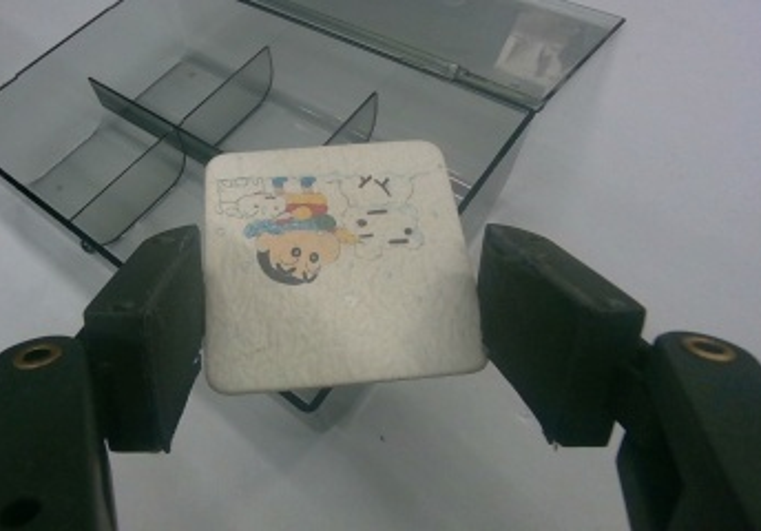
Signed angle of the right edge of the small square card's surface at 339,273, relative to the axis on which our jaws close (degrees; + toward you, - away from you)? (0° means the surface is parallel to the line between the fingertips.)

3

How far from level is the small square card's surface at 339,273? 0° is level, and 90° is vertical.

13°

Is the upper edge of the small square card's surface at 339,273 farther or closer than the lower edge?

farther

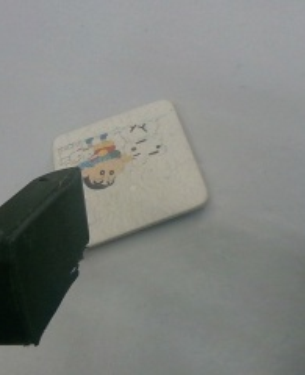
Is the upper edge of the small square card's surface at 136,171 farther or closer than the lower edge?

farther

